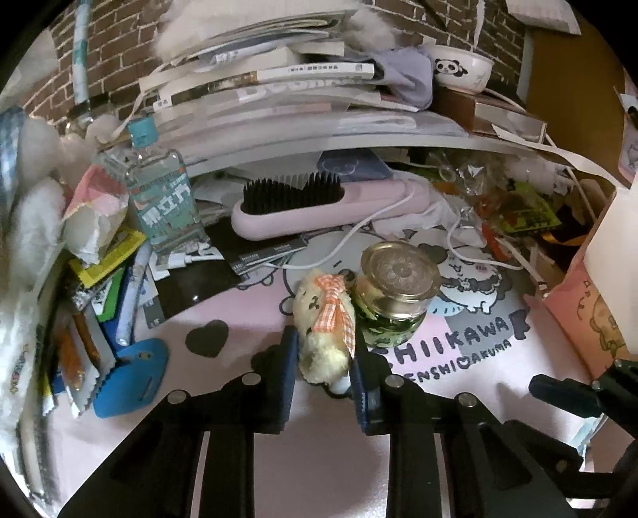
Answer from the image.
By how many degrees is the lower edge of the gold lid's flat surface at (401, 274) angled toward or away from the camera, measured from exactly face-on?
41° toward the camera
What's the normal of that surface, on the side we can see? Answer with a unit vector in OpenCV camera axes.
(0.04, -0.67, -0.74)
